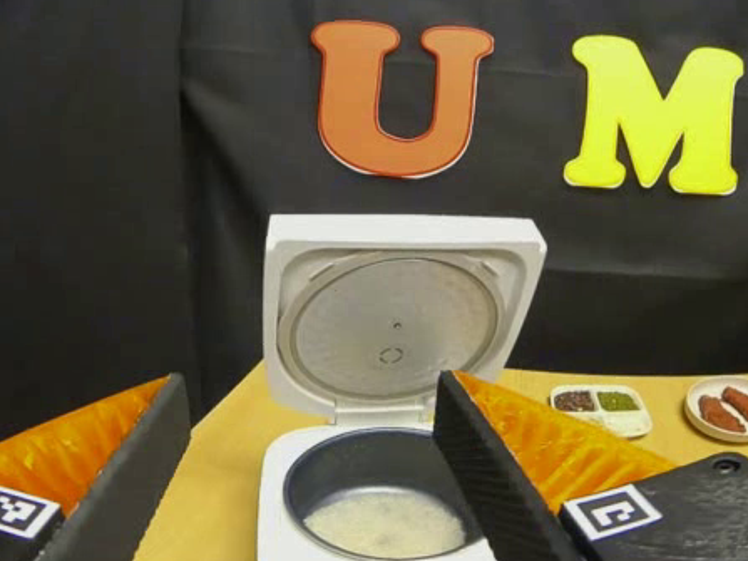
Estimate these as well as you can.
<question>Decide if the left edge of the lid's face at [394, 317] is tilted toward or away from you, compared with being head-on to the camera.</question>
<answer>Toward.</answer>
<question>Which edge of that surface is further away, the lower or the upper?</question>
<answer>Lower.</answer>
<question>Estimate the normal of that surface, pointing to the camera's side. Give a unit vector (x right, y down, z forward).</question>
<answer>x=0.11, y=0.62, z=-0.78</answer>
